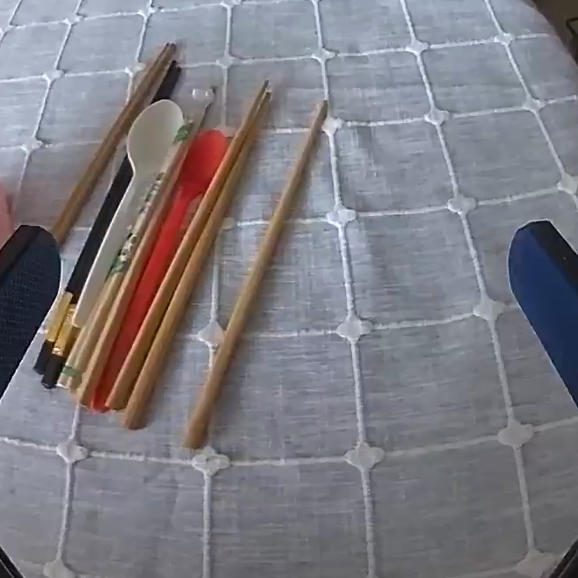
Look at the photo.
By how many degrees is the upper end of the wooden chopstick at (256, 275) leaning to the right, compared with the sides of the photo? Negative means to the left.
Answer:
22
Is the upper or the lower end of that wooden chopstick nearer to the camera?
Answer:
lower
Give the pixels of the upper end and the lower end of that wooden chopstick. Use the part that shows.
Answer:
(325, 100) and (185, 446)
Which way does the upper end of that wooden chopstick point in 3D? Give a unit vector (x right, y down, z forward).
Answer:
(0.32, -0.88, 0.35)
